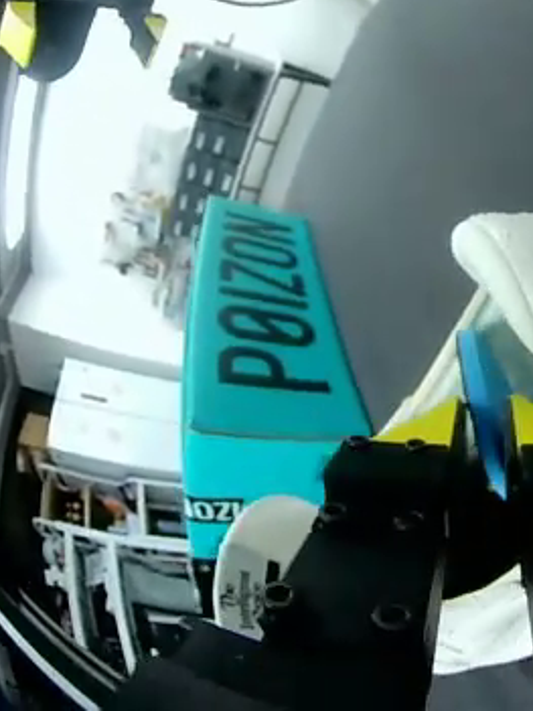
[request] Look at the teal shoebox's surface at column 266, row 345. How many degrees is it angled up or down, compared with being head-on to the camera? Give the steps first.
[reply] Normal (right, down, forward): (0.21, -0.70, -0.69)
Result: up by 47 degrees
